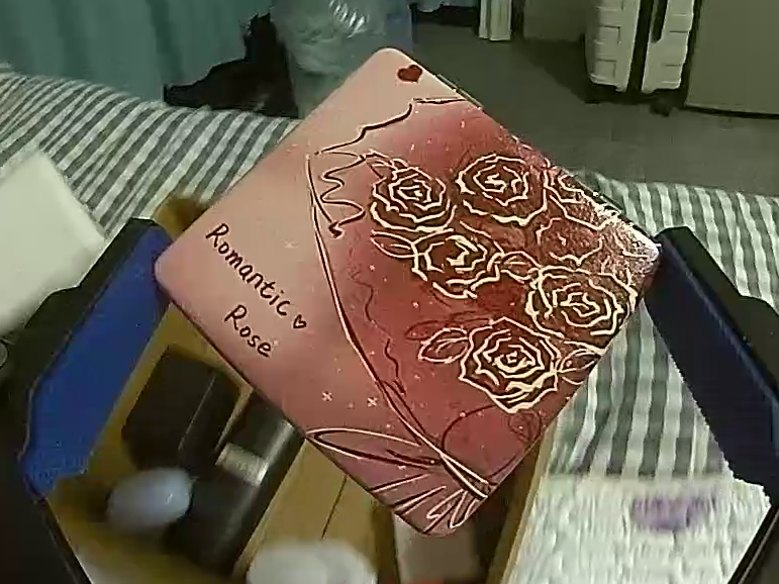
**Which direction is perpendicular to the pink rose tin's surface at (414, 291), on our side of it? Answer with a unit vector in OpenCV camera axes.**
x=-0.01, y=-0.21, z=-0.98

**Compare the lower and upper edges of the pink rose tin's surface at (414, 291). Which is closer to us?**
the lower edge

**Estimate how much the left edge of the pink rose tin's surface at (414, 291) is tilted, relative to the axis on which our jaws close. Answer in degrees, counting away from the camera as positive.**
-1

